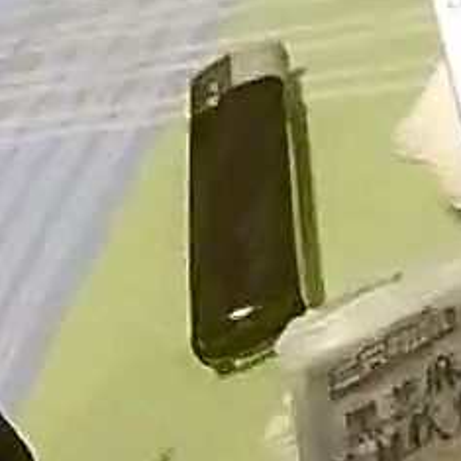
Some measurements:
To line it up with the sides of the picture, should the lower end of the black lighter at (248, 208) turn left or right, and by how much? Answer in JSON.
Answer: {"turn": "left", "degrees": 2}
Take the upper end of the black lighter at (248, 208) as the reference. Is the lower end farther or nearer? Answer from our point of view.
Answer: nearer
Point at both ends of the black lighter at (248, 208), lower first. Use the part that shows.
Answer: (257, 374) and (246, 41)
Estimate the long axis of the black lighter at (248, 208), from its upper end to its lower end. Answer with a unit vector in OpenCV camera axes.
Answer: (0.02, 0.65, -0.76)
